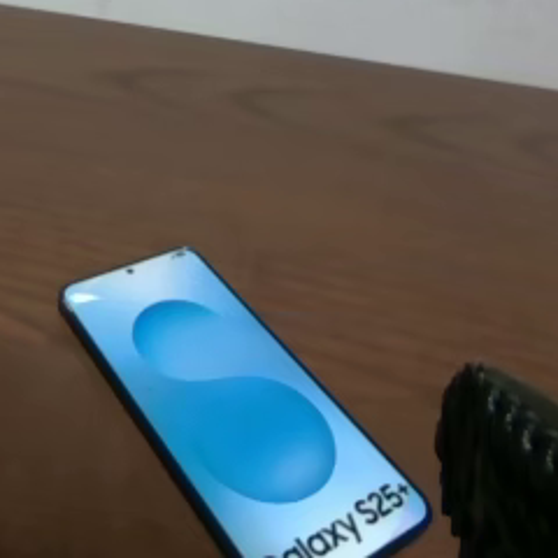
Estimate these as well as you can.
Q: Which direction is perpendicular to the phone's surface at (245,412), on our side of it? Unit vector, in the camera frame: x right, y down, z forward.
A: (0.21, -0.73, -0.65)
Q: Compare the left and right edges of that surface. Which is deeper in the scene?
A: right
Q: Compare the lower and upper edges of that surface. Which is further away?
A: upper
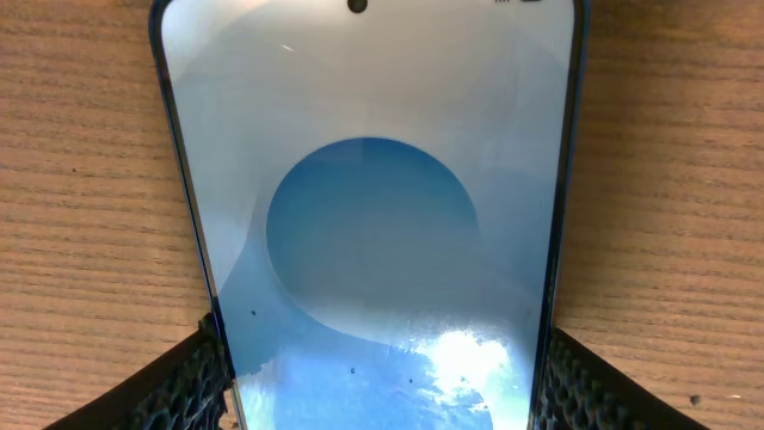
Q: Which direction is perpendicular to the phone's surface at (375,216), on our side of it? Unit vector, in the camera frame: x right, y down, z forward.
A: (-0.07, 0.34, -0.94)
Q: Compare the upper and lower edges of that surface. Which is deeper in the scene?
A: lower
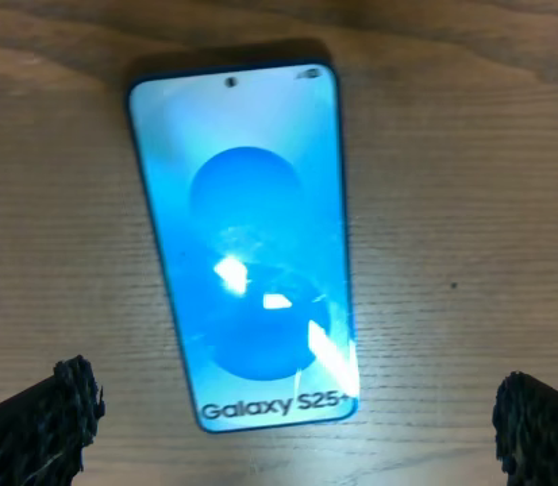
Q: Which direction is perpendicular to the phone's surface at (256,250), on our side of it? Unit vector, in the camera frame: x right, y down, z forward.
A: (0.03, 0.35, -0.94)
